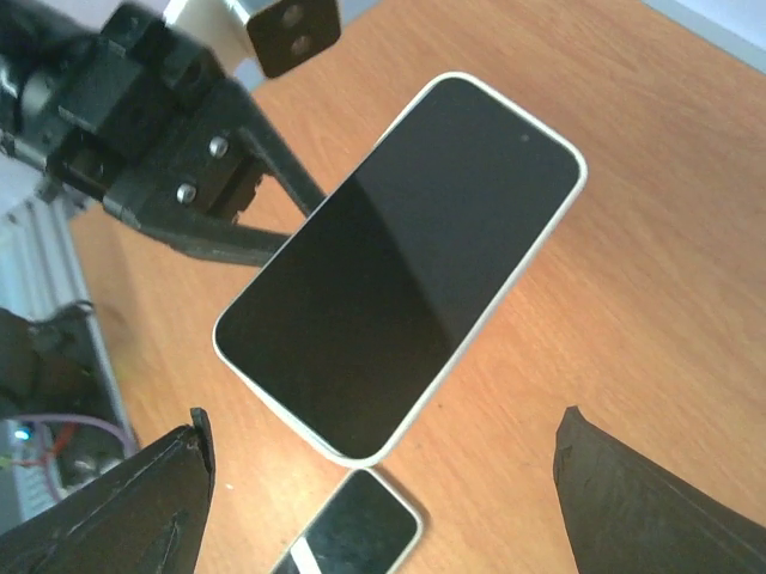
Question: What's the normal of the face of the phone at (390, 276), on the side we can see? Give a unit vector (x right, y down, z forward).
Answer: [0.07, -0.28, -0.96]

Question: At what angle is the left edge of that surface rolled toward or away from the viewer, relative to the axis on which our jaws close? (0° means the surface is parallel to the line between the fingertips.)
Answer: 4 degrees toward the viewer

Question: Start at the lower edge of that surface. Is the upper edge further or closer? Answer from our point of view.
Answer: Further

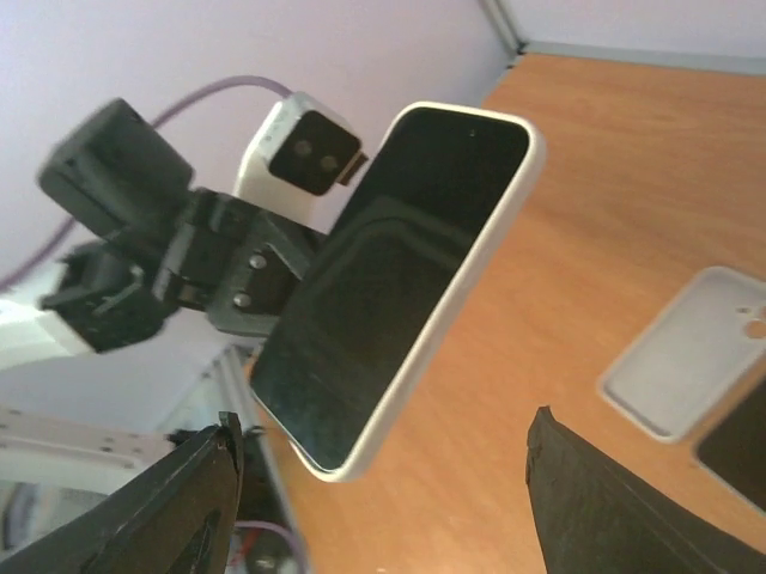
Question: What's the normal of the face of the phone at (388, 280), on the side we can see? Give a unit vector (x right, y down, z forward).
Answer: [-0.59, -0.32, -0.74]

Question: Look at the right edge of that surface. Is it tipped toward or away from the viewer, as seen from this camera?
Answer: Toward the viewer

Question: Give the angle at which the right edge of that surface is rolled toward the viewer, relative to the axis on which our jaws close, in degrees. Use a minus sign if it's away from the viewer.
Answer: 36

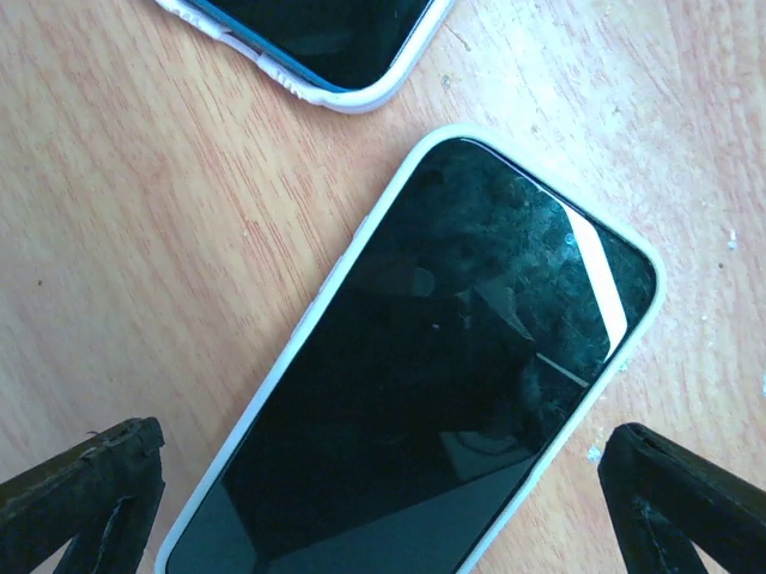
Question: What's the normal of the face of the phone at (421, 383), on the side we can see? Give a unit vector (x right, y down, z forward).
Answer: [0.04, 0.18, -0.98]

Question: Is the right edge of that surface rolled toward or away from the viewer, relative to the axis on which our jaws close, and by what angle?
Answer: 3 degrees away from the viewer

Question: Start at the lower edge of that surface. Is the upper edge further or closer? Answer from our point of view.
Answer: Closer

